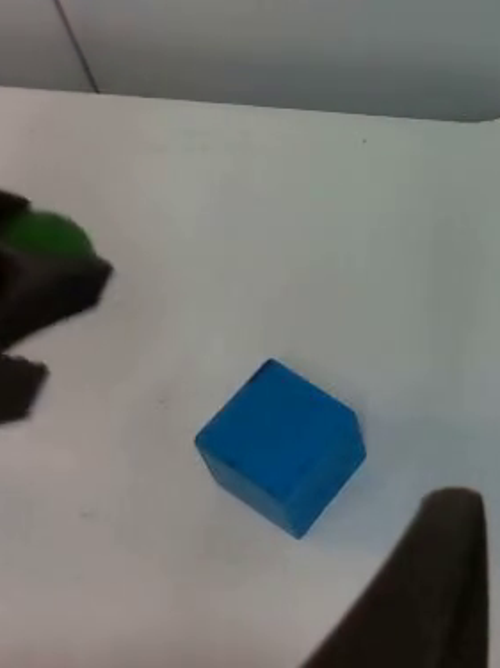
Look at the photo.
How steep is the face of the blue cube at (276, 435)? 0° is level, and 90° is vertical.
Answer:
3°
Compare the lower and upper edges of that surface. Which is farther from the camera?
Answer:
The upper edge
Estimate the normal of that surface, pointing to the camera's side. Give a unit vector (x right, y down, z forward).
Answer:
(-0.14, -0.53, -0.84)
